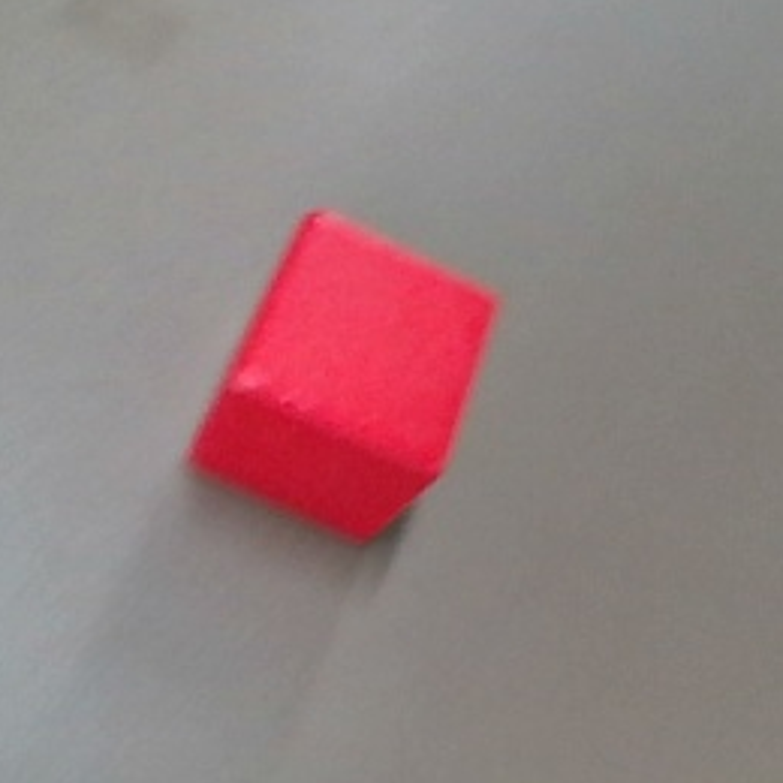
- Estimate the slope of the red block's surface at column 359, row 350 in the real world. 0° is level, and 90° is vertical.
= 1°.
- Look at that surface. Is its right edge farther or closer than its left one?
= Farther.
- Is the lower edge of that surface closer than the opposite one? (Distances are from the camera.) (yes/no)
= Yes.
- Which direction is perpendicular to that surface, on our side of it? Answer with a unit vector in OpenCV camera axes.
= [0.35, -0.40, -0.84]
